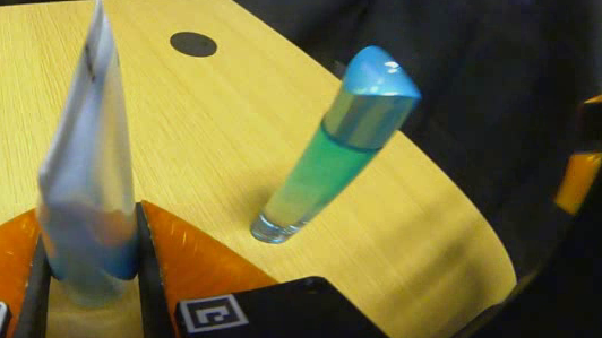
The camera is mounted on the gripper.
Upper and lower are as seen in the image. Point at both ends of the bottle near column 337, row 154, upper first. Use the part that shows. column 396, row 57 and column 260, row 241
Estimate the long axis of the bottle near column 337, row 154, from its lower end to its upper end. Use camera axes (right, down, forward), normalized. x=0.39, y=-0.61, z=-0.69
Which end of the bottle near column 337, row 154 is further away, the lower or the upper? lower
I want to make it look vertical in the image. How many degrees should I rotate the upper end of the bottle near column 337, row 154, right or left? turn it 37° left
